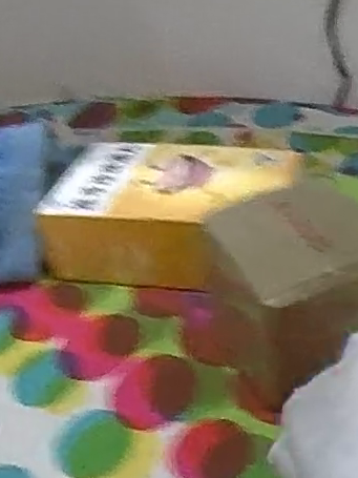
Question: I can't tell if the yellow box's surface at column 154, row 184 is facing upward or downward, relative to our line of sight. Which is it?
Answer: up

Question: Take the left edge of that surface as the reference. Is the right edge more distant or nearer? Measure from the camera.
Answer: nearer

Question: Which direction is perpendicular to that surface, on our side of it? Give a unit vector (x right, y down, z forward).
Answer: (-0.13, -0.80, -0.58)

